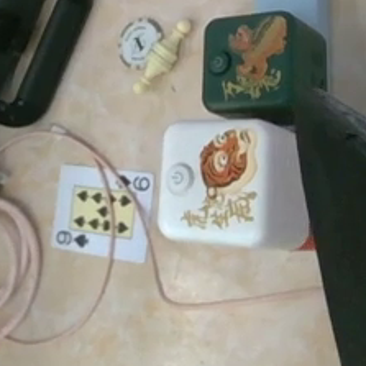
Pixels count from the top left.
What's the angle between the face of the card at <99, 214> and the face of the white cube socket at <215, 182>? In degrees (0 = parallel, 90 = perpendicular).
2 degrees
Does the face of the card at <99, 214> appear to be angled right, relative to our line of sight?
no
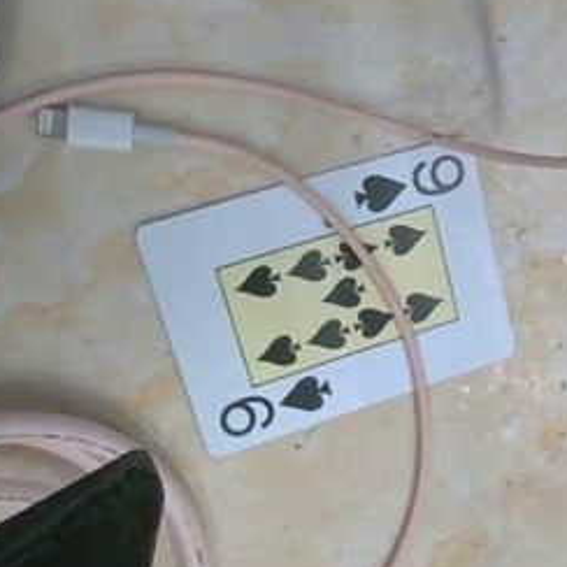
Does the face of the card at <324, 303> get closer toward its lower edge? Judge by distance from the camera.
no
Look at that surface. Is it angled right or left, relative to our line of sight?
right
